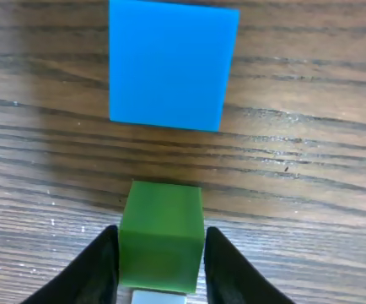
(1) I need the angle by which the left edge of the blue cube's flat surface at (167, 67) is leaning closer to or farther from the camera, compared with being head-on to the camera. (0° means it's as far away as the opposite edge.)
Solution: farther from the camera by 4 degrees
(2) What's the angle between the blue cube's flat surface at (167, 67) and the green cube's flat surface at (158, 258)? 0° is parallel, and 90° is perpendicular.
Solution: 6 degrees
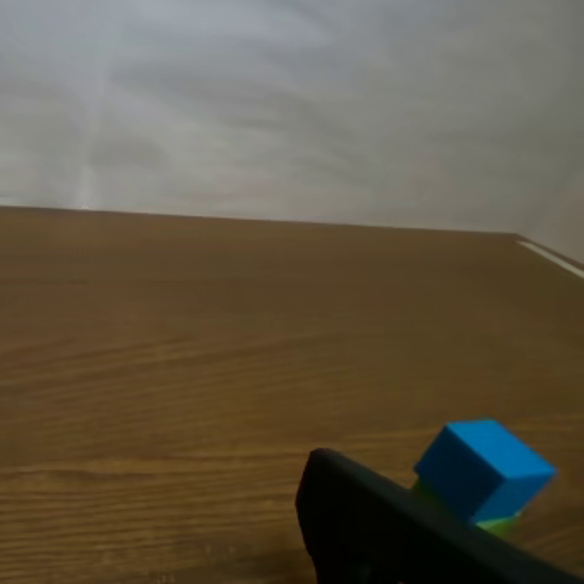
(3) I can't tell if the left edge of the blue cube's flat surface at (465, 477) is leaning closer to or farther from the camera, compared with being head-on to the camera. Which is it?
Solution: farther from the camera
